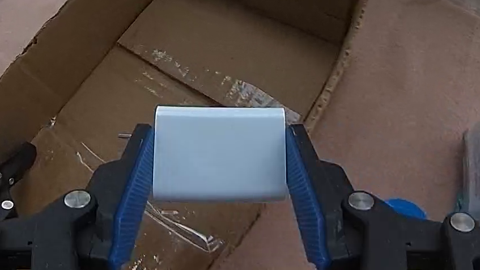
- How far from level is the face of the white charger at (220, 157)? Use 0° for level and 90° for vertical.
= 13°
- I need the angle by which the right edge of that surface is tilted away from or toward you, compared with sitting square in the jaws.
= 0°
